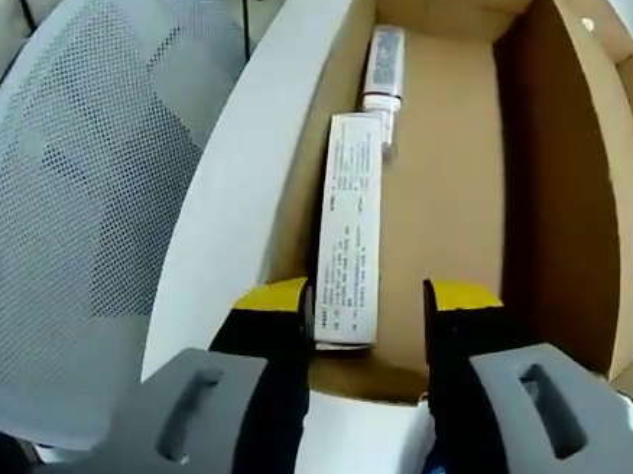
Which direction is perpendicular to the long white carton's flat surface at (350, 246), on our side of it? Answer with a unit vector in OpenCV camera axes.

x=-0.15, y=-0.21, z=-0.97

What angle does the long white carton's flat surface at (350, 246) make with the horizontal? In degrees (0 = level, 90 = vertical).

1°

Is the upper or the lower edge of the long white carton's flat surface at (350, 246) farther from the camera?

upper

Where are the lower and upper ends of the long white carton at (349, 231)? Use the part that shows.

(344, 348) and (356, 113)

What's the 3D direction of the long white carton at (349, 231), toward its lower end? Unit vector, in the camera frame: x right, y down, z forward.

x=-0.09, y=0.98, z=-0.20

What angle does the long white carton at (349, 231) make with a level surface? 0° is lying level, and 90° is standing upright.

0°

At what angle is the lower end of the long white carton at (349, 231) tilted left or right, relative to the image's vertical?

3° left

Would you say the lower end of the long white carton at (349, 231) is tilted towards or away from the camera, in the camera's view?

towards

